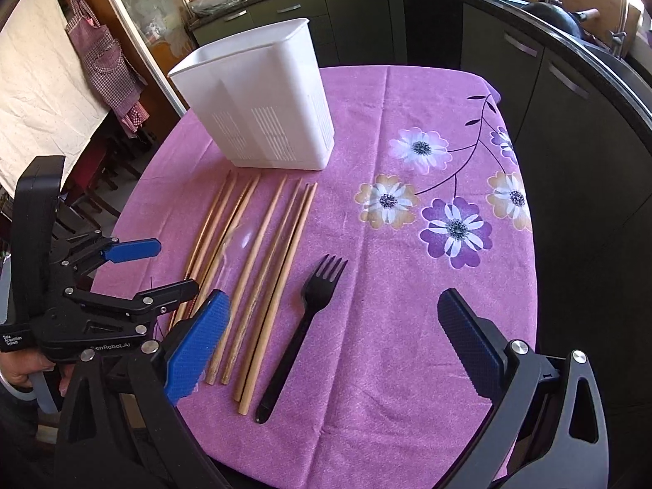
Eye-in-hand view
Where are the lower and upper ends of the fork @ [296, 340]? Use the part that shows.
[258, 423] and [334, 254]
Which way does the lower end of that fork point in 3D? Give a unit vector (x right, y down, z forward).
x=-0.39, y=0.89, z=-0.23
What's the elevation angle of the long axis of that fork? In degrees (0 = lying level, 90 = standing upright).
5°
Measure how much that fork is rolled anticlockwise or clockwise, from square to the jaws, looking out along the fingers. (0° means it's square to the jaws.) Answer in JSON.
{"direction": "clockwise", "degrees": 27}
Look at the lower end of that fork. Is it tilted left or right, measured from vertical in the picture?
left
